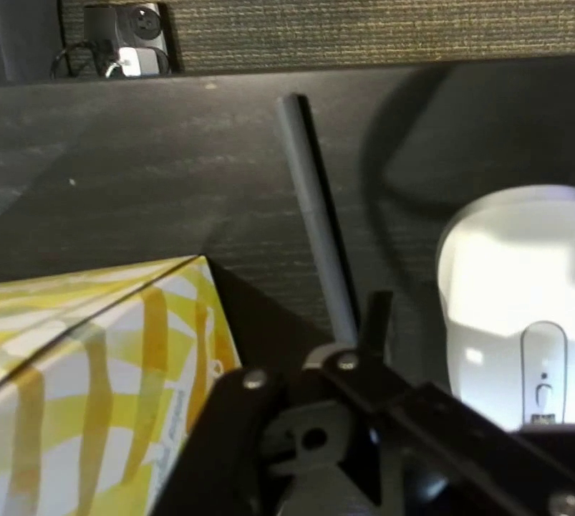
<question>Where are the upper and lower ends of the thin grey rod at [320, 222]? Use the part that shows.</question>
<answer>[287, 94] and [351, 344]</answer>
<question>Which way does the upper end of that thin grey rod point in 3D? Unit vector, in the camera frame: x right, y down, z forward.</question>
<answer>(-0.25, -0.94, -0.23)</answer>
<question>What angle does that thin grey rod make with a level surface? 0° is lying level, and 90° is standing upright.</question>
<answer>2 degrees.</answer>
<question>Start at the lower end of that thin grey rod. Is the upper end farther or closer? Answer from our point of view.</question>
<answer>Closer.</answer>
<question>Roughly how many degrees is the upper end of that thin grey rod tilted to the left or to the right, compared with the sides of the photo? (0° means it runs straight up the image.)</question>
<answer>To the left by 14 degrees.</answer>
